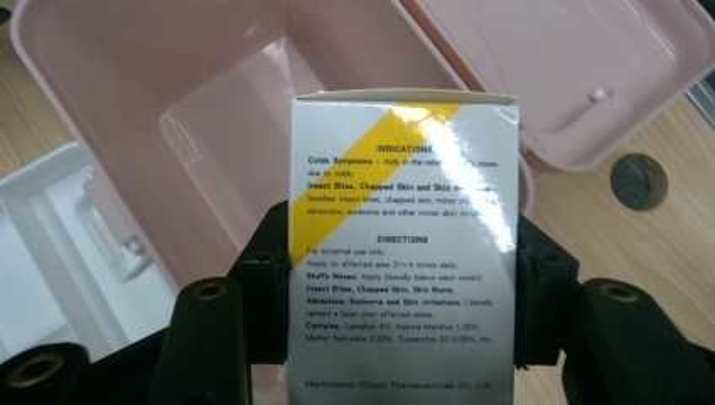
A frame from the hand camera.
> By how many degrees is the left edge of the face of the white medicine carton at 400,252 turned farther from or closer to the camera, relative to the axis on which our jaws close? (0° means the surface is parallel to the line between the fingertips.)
0 deg
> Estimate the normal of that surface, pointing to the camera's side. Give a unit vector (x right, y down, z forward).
(0.00, -0.02, -1.00)
